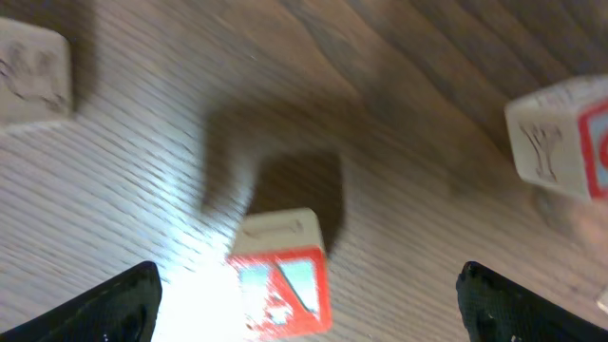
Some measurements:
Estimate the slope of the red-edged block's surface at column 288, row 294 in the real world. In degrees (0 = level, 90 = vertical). 1 deg
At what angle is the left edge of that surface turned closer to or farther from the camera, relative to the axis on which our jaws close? Closer by 3 deg
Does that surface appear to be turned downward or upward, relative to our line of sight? Down
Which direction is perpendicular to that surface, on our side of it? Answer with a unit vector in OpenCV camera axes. (0.05, 0.23, -0.97)
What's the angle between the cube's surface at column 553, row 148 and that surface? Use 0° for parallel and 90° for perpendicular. 89 deg
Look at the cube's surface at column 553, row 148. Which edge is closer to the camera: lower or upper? Upper
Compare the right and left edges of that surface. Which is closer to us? Right
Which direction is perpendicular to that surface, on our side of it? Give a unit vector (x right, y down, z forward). (-0.94, 0.35, 0.02)
